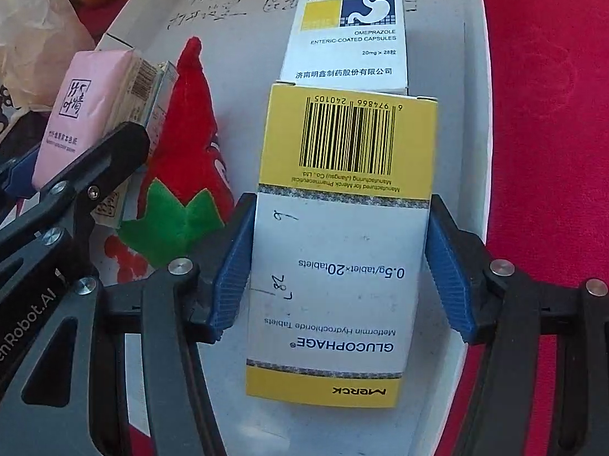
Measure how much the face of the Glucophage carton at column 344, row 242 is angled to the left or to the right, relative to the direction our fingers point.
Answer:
to the left by 2 degrees
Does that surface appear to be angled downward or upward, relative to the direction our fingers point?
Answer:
upward
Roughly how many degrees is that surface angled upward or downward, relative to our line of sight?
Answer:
downward by 10 degrees
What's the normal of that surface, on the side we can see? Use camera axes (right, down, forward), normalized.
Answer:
(-0.13, 0.14, -0.98)
